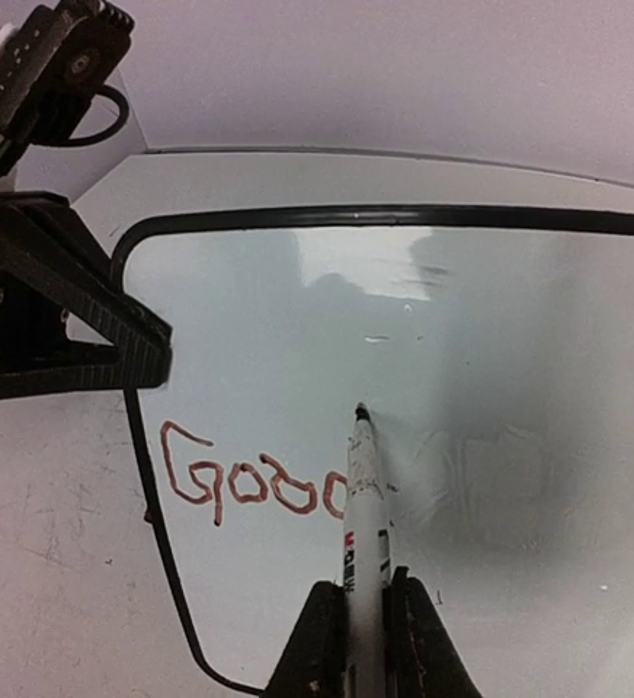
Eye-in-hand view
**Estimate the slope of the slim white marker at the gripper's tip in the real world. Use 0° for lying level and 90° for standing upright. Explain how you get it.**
Ends: lower (367, 697); upper (364, 404)
Axis, upper to lower (right, down, forward): [-0.08, 0.41, -0.91]
Up: [-0.19, -0.66, -0.72]
Result: 24°

